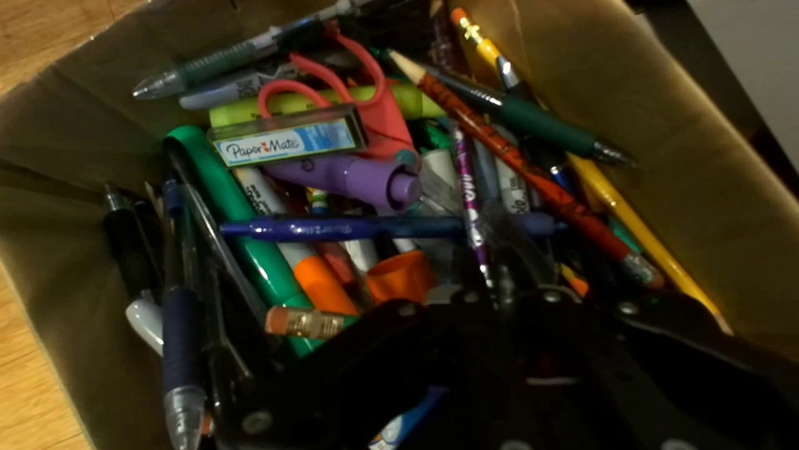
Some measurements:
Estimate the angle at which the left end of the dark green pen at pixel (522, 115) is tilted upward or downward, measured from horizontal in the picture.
upward by 25 degrees
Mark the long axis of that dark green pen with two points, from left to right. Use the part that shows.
(418, 66) and (633, 168)
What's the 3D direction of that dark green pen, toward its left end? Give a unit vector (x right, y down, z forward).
(-0.87, -0.47, 0.15)
